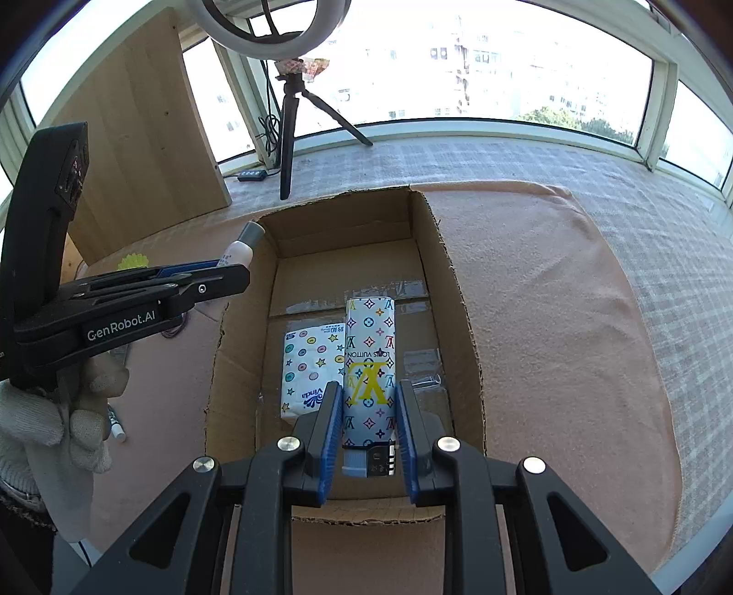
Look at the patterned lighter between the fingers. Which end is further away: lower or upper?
Upper
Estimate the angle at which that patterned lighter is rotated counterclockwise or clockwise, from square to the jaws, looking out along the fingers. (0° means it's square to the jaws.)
0 degrees
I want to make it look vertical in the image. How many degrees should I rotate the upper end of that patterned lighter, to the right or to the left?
0 degrees
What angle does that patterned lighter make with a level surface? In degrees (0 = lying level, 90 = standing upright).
9 degrees
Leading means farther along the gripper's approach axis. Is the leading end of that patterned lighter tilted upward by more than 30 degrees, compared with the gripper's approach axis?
Yes
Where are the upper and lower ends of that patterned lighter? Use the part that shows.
column 368, row 296 and column 368, row 477
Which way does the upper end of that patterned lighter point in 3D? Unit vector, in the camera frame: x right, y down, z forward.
(0.00, -0.90, 0.44)
